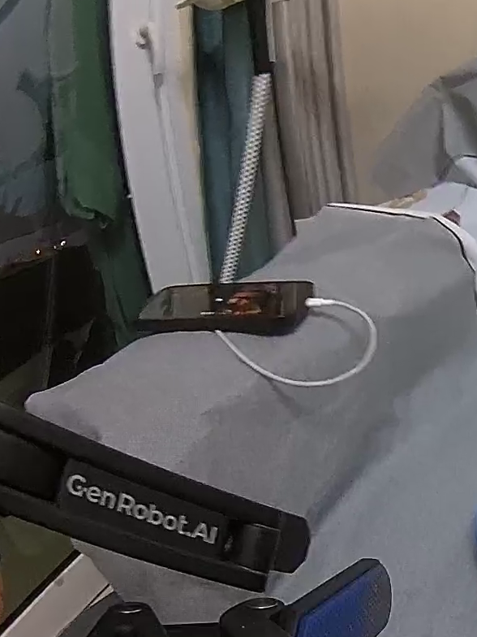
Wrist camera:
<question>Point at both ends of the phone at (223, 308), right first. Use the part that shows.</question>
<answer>(313, 308) and (135, 310)</answer>
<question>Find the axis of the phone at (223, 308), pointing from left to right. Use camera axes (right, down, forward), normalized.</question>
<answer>(0.91, 0.01, -0.40)</answer>
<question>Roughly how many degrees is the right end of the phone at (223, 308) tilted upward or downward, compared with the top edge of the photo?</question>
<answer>up by 1 degree</answer>
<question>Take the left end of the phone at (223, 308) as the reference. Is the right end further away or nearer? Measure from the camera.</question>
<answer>nearer</answer>
